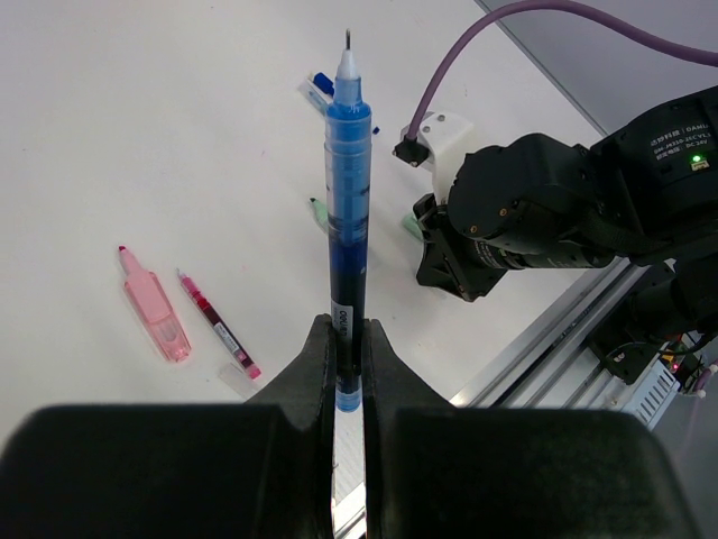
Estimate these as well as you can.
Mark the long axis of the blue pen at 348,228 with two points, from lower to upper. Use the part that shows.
350,411 and 346,30
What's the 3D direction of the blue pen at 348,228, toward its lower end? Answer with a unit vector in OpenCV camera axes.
x=-0.01, y=0.75, z=0.67
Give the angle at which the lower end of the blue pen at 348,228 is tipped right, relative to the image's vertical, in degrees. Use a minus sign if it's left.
1
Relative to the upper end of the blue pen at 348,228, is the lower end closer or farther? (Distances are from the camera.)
farther
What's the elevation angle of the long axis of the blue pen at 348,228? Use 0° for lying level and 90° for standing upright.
62°
